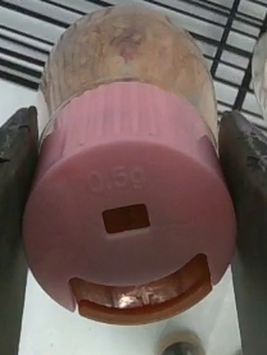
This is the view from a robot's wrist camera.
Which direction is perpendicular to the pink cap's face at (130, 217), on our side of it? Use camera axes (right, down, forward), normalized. x=0.00, y=0.45, z=-0.89
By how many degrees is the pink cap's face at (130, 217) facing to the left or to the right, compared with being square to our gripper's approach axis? 1° right
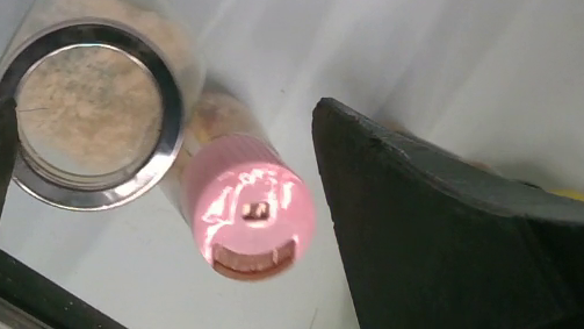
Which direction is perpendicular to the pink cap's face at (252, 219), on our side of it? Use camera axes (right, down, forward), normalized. x=0.36, y=0.34, z=-0.87
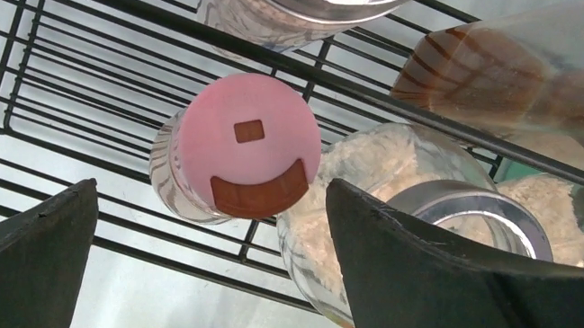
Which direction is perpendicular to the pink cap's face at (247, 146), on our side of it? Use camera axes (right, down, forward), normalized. x=0.26, y=-0.03, z=-0.97
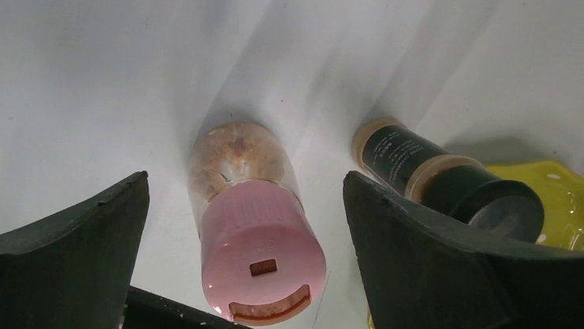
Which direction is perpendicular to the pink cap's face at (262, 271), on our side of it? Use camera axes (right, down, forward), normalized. x=0.24, y=0.36, z=-0.90
